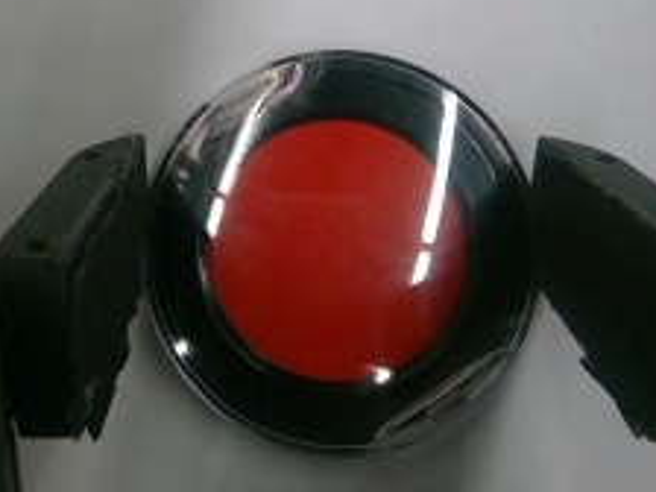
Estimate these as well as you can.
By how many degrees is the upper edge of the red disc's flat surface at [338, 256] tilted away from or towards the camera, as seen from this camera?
2° towards
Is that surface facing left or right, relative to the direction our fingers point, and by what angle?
1° right
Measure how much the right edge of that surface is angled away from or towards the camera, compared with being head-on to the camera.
6° away
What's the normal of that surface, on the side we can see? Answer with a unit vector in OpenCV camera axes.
x=0.08, y=0.01, z=-1.00
